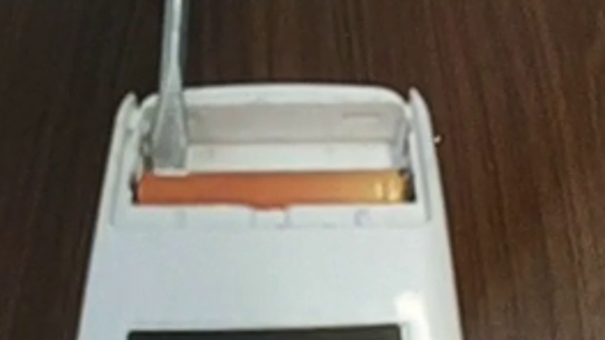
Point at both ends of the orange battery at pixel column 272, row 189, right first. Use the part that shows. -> column 408, row 185 and column 136, row 191
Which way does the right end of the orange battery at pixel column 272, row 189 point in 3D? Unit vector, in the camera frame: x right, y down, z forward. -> x=1.00, y=-0.02, z=0.03
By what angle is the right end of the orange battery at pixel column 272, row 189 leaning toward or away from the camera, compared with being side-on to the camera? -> 0°
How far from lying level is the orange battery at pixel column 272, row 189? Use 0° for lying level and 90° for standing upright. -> 19°
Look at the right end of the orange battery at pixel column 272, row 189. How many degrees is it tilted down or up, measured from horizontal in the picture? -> up by 1°
